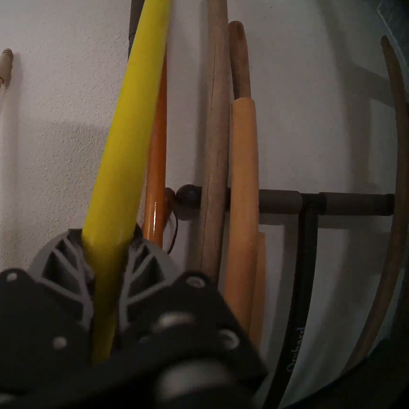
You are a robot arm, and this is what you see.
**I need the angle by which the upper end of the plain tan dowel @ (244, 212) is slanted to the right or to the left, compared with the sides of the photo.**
Right by 2 deg

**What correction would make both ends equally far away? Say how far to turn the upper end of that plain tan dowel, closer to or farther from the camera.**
Turn it closer to the camera by 15 deg

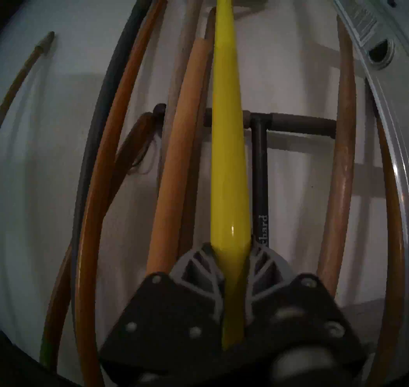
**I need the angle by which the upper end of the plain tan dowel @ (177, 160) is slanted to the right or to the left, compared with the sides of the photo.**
Right by 11 deg

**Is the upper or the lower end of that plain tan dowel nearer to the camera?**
Lower

